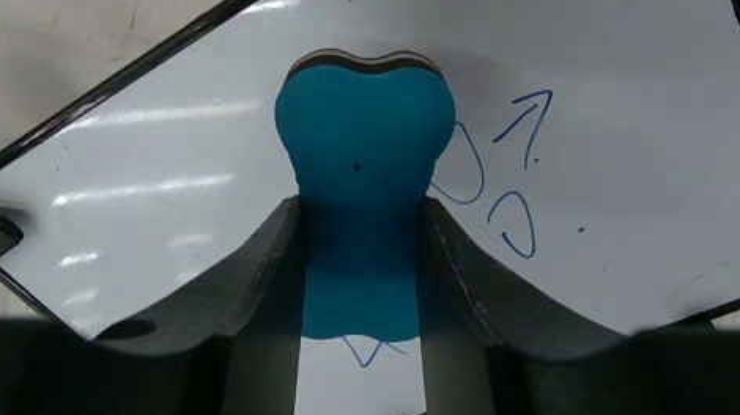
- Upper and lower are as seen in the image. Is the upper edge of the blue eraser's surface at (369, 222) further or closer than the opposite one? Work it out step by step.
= Normal (right, down, forward): (0.01, 0.51, -0.86)
Result: Closer.
